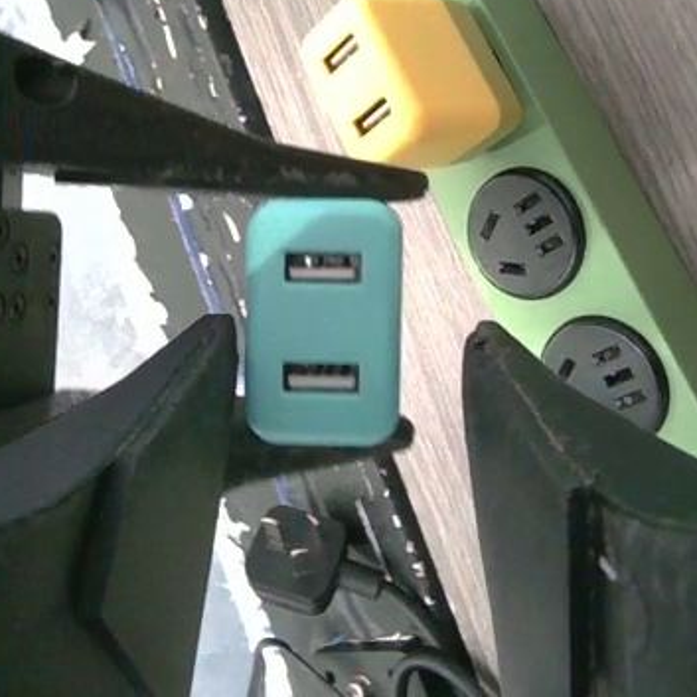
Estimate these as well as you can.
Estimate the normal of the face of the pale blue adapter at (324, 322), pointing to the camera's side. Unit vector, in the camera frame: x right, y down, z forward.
x=-0.06, y=0.16, z=-0.99
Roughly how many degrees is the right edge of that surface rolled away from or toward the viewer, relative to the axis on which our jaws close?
Toward the viewer by 3°
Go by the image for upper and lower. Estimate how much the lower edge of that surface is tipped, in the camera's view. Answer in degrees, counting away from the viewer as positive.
7
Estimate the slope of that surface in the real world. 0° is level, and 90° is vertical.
41°
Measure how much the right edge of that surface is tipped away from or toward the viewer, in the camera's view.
Toward the viewer by 5°
